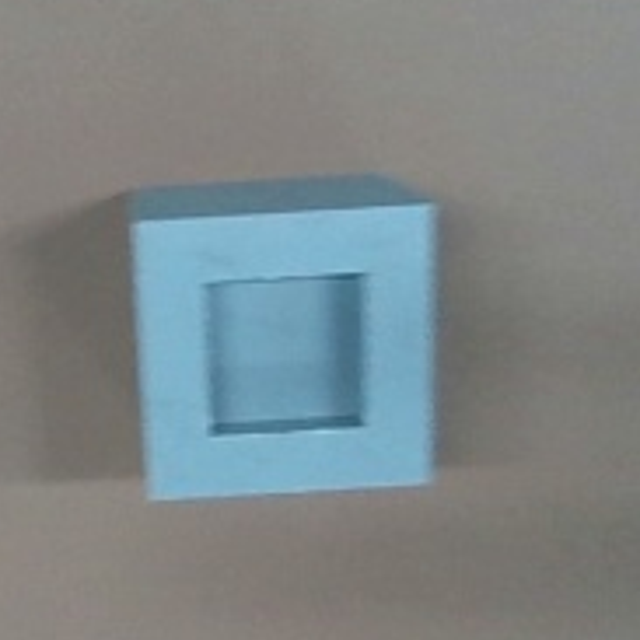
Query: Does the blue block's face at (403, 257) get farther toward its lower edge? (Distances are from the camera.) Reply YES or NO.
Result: YES
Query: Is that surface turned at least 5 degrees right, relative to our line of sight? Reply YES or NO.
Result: YES
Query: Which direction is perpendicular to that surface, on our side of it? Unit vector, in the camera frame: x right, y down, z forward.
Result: x=0.17, y=0.20, z=-0.96
